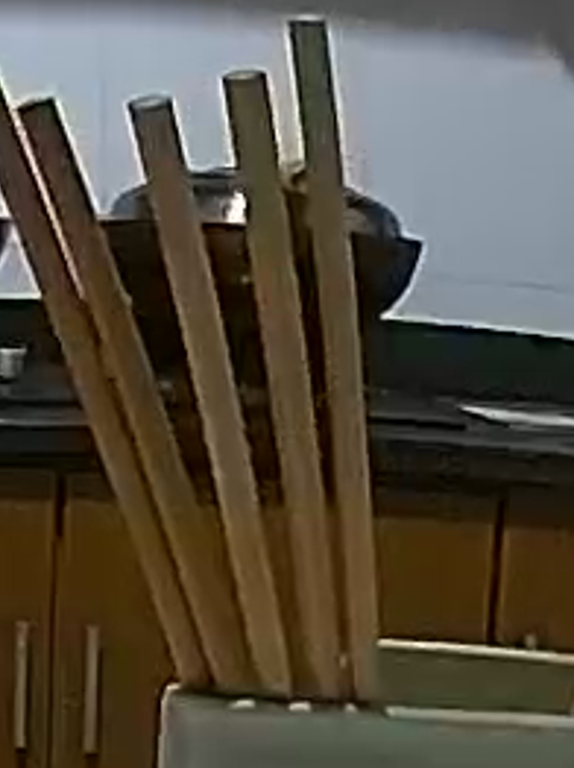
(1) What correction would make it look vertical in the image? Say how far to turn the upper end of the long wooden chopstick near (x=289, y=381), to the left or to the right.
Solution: turn it 7 degrees right
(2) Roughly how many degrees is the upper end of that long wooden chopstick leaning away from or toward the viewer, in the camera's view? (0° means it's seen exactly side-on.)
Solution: 20 degrees toward
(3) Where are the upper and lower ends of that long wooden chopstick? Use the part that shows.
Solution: (x=247, y=69) and (x=322, y=697)
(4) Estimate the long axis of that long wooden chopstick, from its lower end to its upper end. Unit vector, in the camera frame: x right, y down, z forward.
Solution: [-0.09, -0.94, -0.34]
